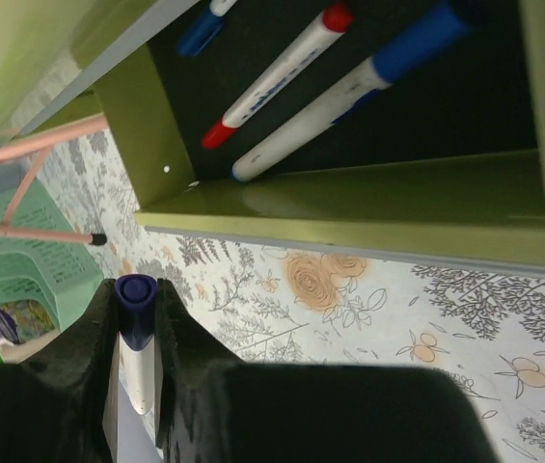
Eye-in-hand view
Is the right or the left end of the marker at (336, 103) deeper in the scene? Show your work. Ends: right (475, 2); left (233, 178)
Axis, left to right (right, down, forward): [0.56, -0.24, -0.79]
Result: left
